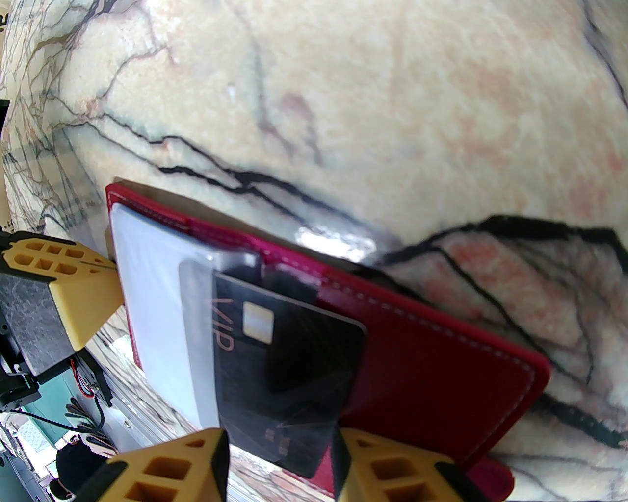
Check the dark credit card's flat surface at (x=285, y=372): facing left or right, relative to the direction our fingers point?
Left
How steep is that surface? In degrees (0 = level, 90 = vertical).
6°
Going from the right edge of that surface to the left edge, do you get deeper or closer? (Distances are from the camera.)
Deeper
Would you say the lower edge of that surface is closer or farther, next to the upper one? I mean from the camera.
Farther
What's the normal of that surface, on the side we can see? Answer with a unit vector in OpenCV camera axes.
x=-0.40, y=0.34, z=-0.85
